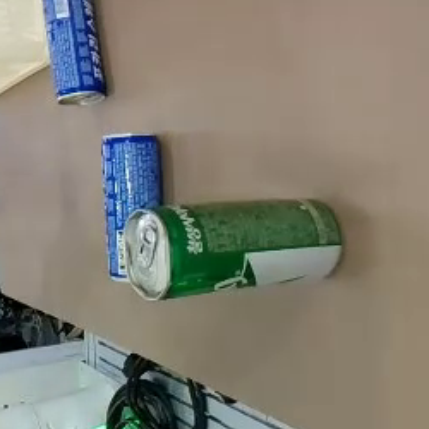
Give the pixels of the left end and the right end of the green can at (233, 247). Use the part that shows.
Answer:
(126, 259) and (341, 237)
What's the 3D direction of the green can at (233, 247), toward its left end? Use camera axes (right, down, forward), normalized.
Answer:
x=-0.85, y=0.08, z=-0.52
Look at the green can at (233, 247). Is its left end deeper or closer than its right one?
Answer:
Closer
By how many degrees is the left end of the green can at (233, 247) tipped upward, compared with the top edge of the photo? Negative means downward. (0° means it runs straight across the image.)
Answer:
-6
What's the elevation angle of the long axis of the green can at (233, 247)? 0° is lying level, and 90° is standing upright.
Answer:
86°
